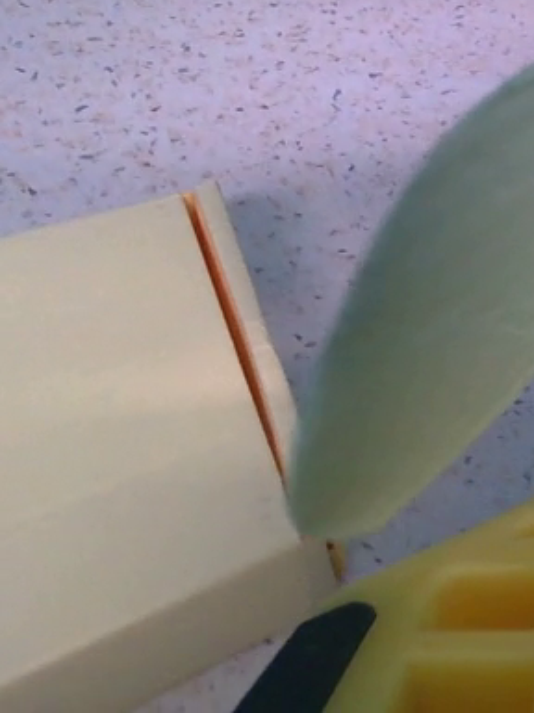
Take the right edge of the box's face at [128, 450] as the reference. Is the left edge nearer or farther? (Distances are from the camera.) farther
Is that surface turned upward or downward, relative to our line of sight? up
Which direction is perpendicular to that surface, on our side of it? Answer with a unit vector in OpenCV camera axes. [-0.18, -0.52, -0.84]
